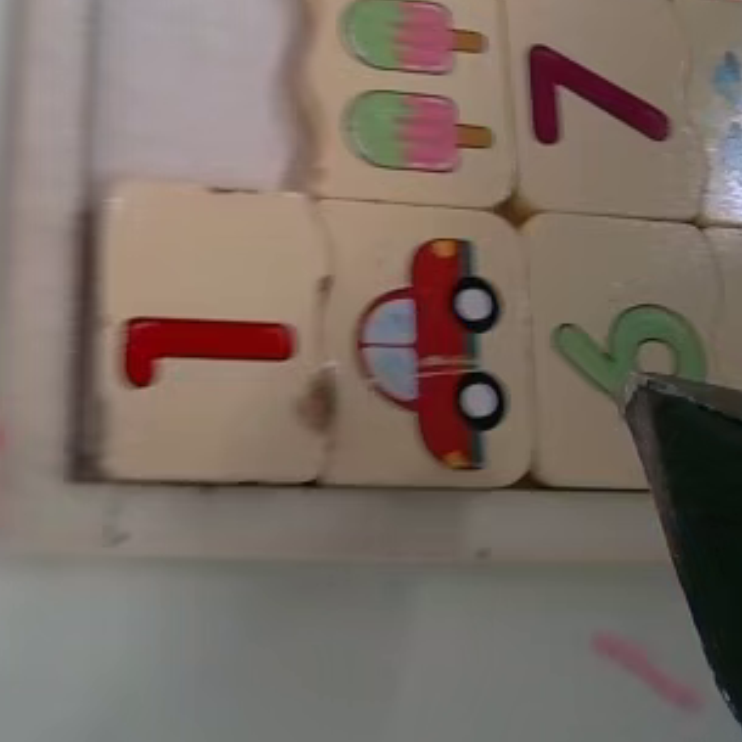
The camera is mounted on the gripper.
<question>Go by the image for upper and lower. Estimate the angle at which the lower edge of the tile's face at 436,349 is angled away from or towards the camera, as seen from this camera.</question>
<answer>Towards by 12°.</answer>
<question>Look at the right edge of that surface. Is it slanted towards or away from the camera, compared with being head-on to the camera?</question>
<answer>Away.</answer>
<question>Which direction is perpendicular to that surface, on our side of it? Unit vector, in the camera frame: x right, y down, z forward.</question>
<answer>x=0.31, y=-0.17, z=-0.94</answer>
